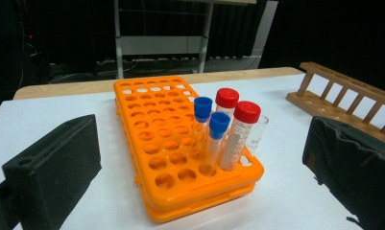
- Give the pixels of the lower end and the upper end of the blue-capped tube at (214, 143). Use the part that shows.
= (206, 175) and (221, 112)
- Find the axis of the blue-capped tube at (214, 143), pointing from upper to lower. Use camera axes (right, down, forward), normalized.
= [-0.11, 0.81, 0.58]
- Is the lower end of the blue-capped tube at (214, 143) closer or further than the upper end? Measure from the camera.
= further
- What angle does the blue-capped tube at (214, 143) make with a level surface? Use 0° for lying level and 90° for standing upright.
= 87 deg
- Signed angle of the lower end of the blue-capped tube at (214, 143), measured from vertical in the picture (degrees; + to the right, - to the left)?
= -13
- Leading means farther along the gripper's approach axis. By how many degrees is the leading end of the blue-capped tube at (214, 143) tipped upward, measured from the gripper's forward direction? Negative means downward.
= -71
